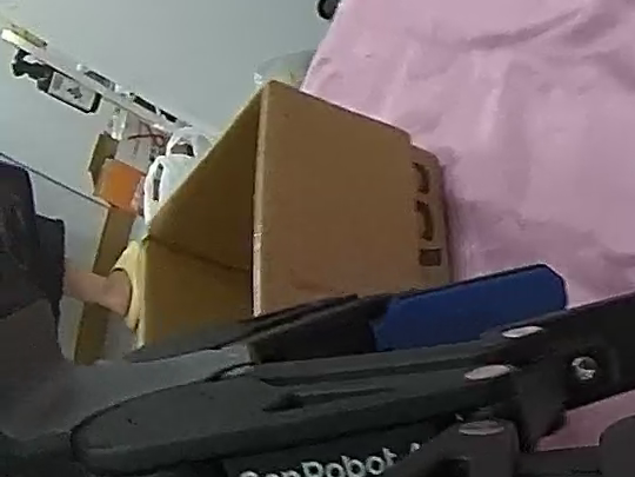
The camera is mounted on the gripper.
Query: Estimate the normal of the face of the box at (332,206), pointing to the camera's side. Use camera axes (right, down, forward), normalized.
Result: x=0.44, y=-0.41, z=-0.80
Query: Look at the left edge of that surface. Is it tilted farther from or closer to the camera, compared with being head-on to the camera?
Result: closer
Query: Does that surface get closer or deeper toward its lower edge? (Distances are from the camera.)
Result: closer
